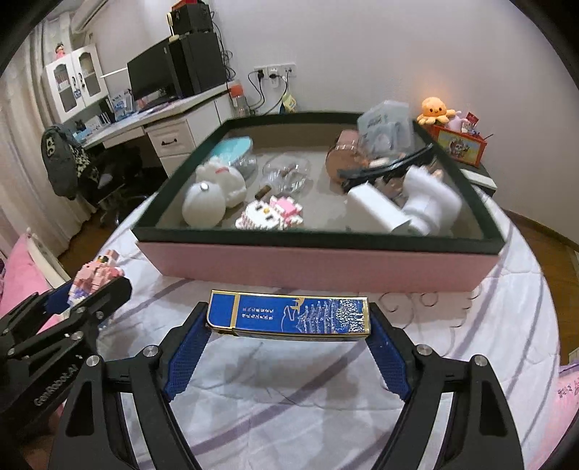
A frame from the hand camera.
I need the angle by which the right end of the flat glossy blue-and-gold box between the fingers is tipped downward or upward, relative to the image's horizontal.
Downward by 4 degrees
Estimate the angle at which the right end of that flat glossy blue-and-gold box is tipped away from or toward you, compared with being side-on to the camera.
Toward me by 4 degrees
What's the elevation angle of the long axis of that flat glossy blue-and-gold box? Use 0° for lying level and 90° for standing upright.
3 degrees
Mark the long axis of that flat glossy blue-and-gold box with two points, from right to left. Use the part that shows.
(371, 320) and (207, 309)
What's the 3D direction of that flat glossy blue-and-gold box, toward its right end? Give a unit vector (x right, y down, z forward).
(1.00, 0.04, -0.09)
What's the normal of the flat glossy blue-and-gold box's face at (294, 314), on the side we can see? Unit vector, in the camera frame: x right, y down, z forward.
(-0.04, -0.63, -0.78)
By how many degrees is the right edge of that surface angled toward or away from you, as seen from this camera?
Toward me by 1 degree
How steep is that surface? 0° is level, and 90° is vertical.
5 degrees
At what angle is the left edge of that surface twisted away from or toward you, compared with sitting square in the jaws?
Away from me by 3 degrees
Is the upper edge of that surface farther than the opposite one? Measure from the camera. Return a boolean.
True
